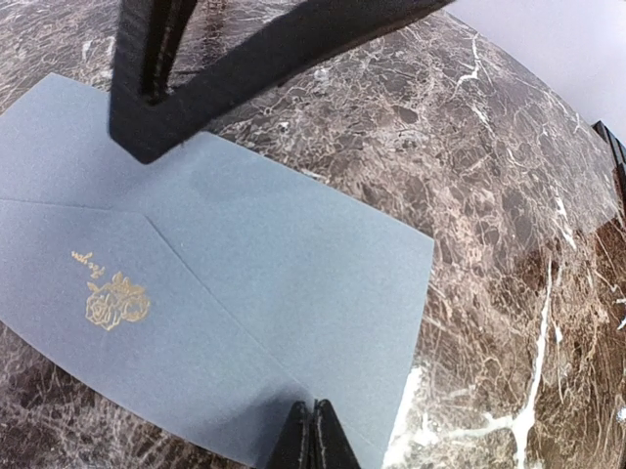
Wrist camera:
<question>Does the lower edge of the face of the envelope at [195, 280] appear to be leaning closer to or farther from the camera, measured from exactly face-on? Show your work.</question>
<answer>Normal (right, down, forward): (0.27, -0.46, -0.85)
Result: Closer</answer>
